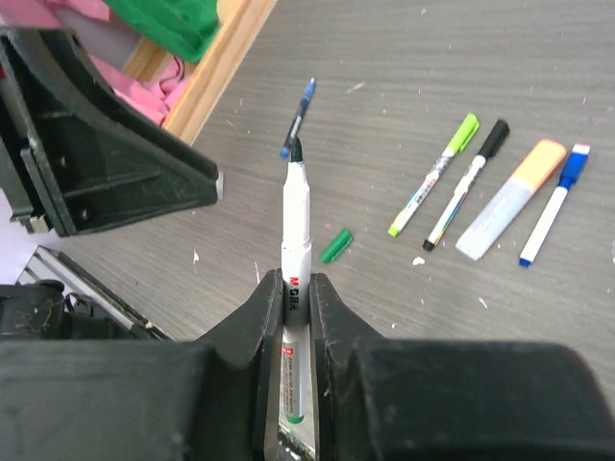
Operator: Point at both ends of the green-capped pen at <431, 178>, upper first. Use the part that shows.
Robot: <477, 116> and <390, 235>
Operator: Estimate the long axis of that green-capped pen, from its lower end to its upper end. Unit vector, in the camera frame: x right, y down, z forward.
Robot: x=0.59, y=-0.80, z=0.05
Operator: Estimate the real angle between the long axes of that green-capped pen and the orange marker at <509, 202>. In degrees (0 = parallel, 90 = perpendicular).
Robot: 6°
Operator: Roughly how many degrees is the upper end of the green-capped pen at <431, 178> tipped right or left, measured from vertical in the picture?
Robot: 36° right
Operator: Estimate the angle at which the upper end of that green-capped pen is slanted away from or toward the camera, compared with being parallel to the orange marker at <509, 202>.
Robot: 5° away from the camera
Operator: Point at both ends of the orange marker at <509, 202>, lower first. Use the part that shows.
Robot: <466, 254> and <557, 142>
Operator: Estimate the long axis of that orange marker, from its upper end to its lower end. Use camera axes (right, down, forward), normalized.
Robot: x=-0.62, y=0.78, z=0.04
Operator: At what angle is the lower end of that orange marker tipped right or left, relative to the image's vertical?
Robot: 39° left
